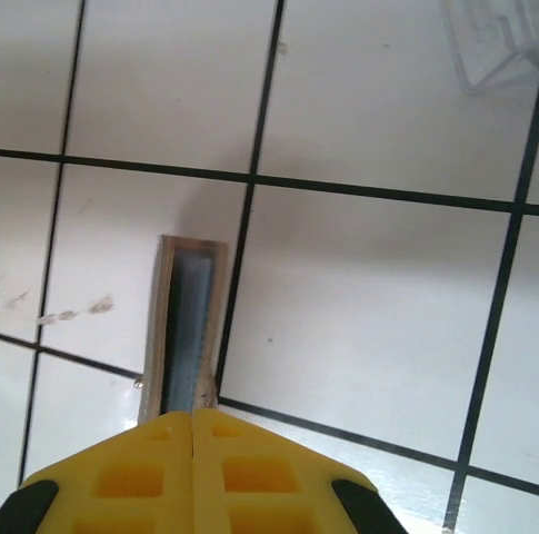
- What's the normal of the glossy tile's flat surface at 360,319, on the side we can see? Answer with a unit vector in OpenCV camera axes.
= [-0.16, 0.02, -0.99]
